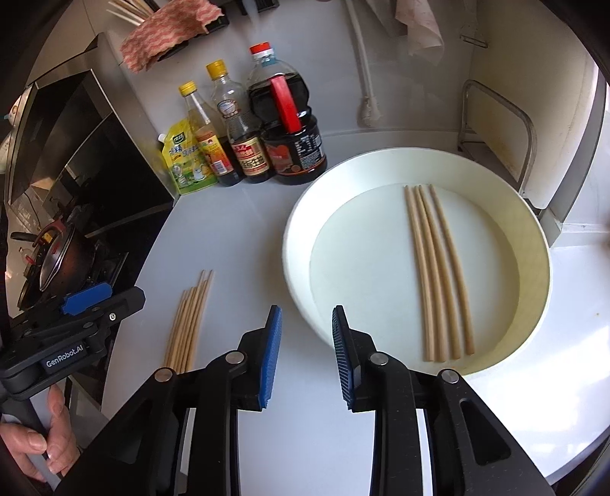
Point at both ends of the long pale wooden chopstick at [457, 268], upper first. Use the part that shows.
[430, 185] and [471, 354]
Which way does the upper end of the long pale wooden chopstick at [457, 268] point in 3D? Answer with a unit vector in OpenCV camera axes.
[0.12, -0.79, 0.59]
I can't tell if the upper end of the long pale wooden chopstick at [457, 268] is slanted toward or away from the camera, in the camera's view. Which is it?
Away.
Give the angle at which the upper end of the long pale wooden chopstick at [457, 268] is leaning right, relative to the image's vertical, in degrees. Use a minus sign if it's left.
-14
